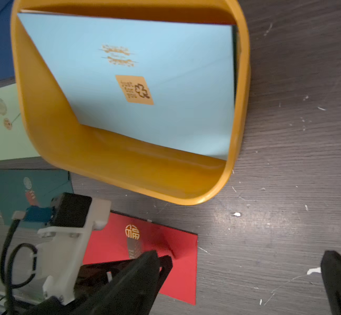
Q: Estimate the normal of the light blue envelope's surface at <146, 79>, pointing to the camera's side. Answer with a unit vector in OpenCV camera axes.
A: x=-0.55, y=0.58, z=-0.61
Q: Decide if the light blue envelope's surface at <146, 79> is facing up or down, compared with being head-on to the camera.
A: Down
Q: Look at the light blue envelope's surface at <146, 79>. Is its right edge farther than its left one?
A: No
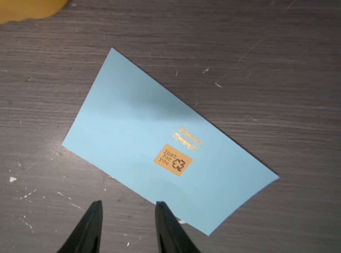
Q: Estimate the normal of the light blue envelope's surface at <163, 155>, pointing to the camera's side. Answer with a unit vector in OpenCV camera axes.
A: x=0.17, y=0.35, z=-0.92
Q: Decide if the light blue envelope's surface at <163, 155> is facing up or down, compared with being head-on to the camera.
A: Down
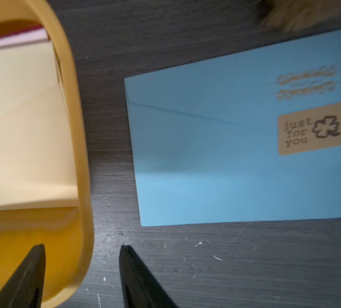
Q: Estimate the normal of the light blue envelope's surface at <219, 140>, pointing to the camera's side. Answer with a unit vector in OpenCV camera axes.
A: x=0.26, y=0.18, z=-0.95
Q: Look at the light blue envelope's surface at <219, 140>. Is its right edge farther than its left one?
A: Yes
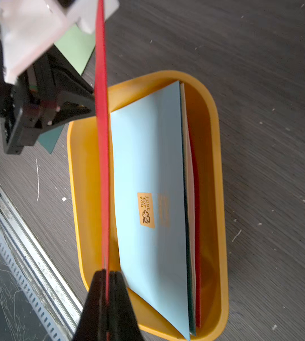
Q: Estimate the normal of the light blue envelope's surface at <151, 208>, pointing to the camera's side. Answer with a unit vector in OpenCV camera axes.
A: x=-0.72, y=0.09, z=-0.68
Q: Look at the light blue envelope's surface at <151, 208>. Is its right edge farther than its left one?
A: No
